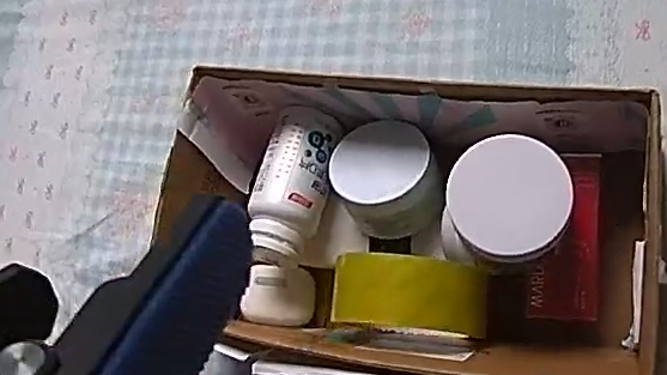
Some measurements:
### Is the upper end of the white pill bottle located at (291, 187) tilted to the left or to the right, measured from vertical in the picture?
to the right

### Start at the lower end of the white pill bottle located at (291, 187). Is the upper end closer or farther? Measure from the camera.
farther

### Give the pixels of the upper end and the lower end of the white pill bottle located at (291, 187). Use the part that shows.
(312, 109) and (272, 265)

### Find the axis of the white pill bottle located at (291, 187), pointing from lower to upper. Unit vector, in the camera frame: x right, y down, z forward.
(0.23, -0.93, 0.29)

